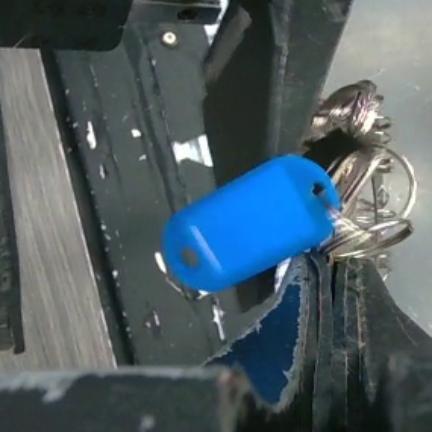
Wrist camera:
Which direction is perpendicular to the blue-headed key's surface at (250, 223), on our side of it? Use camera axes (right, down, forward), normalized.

x=-0.35, y=0.27, z=-0.89

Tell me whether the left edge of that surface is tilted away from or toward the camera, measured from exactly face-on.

away

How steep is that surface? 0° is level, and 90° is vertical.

44°

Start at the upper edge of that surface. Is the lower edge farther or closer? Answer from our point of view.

farther

